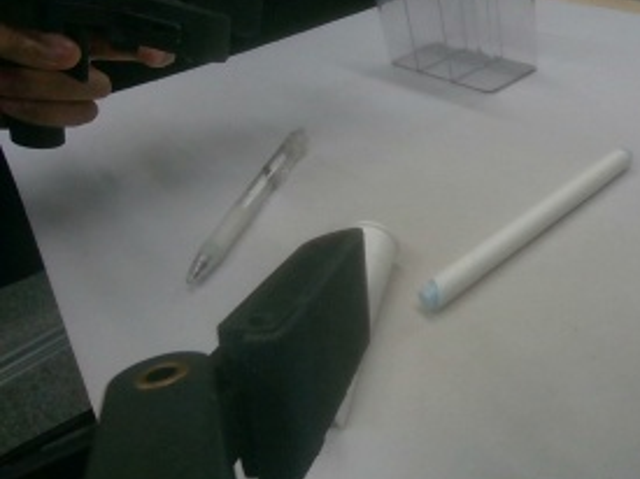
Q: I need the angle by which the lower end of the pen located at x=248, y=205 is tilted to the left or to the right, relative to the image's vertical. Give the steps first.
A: Ends: lower x=187, y=283; upper x=305, y=132
Result: Left by 38°.
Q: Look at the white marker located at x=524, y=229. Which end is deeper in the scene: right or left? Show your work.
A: Ends: right x=629, y=152; left x=420, y=303
Axis, left to right (right, down, forward): (0.84, -0.50, 0.23)
Result: Right.
